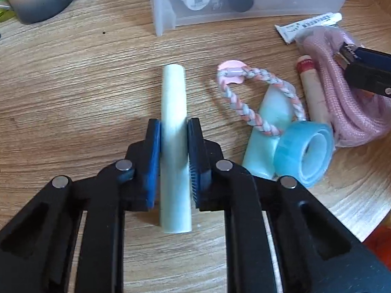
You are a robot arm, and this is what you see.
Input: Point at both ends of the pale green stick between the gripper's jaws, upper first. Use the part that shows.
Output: (172, 63) and (176, 233)
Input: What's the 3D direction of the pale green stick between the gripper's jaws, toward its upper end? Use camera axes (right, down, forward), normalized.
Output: [-0.06, -0.97, 0.24]
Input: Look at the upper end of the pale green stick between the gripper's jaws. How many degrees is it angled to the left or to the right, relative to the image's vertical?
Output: to the left by 1°
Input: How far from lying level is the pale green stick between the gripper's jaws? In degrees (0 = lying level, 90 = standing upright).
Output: 2°
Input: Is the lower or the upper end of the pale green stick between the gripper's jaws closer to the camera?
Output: the lower end
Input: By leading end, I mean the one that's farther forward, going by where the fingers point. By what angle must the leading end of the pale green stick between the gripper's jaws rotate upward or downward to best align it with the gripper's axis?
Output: turn it downward by 40°
